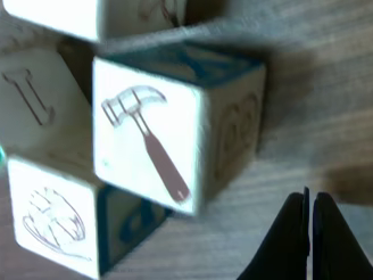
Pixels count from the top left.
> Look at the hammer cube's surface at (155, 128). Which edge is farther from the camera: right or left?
The left edge
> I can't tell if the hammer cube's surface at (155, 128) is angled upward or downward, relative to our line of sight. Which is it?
Downward
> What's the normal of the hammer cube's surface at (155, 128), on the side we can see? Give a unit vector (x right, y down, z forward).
(-0.58, 0.37, -0.73)
